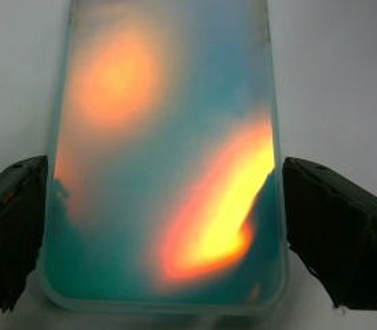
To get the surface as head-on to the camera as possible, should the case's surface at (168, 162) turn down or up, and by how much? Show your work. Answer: Normal (right, down, forward): x=0.16, y=-0.23, z=-0.96
Result: turn it down by 14 degrees
